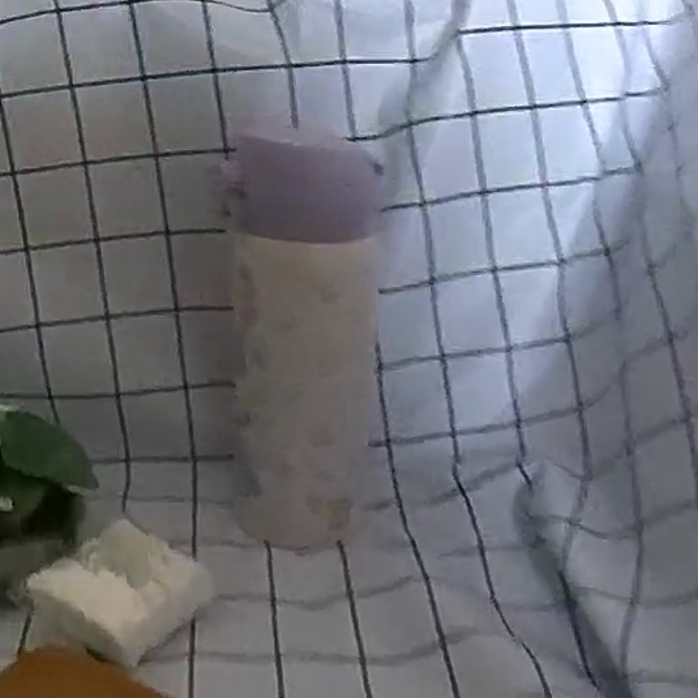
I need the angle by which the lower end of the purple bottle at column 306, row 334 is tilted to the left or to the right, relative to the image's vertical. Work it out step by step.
Ends: lower column 305, row 551; upper column 295, row 119
Result: Right by 1°

